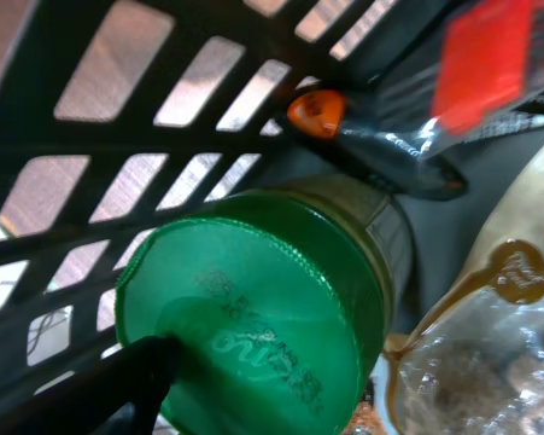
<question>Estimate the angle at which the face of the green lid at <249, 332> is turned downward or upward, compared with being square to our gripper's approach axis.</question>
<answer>Up by 12 degrees.</answer>
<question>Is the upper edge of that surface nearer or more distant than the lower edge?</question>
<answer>Nearer.</answer>
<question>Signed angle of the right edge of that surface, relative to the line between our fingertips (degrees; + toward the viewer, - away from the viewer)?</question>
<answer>13</answer>
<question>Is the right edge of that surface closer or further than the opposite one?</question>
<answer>Closer.</answer>
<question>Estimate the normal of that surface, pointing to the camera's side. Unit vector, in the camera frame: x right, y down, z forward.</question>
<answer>(-0.43, 0.23, -0.87)</answer>
